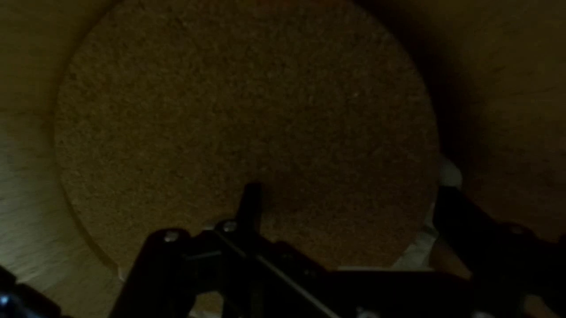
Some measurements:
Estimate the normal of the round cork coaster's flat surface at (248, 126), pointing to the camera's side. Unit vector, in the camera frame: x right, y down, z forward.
x=-0.07, y=0.32, z=-0.94
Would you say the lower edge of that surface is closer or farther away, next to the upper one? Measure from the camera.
farther away
